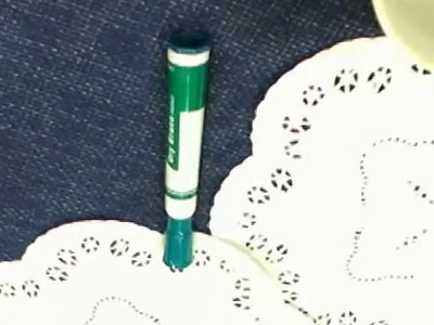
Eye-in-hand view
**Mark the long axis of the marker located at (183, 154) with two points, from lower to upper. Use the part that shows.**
(176, 269) and (190, 29)

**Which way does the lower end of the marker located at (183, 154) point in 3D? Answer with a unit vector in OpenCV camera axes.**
(-0.07, 0.82, 0.56)

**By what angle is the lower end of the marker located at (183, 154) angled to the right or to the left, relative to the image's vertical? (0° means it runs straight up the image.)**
3° left.

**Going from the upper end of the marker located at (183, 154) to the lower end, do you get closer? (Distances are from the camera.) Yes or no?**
No.

